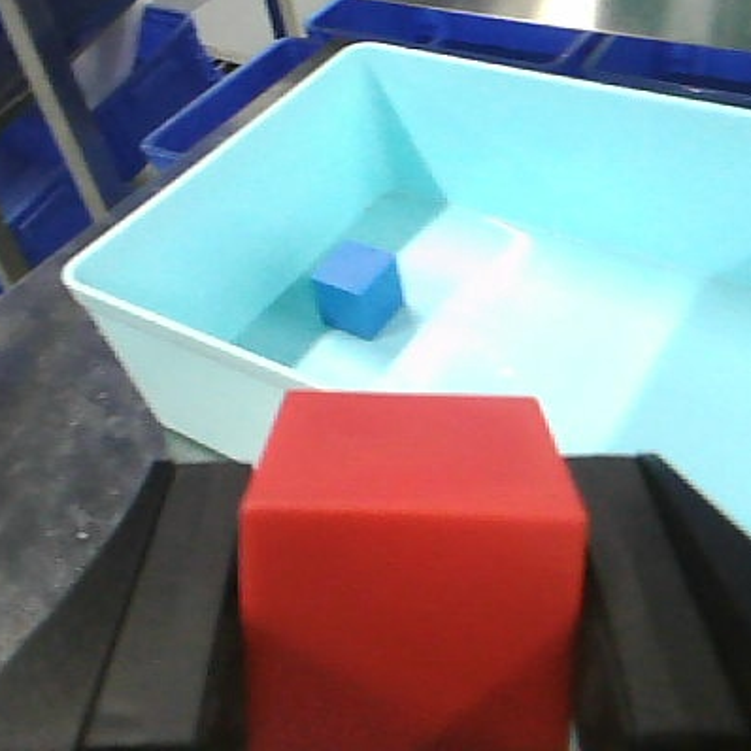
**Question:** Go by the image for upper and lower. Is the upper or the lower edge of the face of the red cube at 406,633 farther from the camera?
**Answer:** lower

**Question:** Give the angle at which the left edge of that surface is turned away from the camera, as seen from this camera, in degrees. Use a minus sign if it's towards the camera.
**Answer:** -3

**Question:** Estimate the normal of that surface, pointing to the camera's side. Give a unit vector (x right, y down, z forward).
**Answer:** (0.01, 0.41, -0.91)

